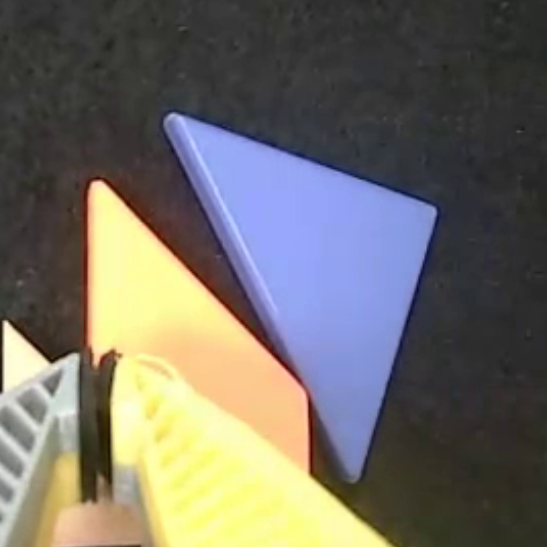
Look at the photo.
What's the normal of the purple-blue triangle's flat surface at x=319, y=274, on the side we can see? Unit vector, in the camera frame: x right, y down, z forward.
x=0.23, y=-0.07, z=-0.97

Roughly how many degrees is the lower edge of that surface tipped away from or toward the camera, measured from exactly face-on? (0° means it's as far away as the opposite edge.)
4 degrees toward the camera

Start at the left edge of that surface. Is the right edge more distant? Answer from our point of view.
Yes

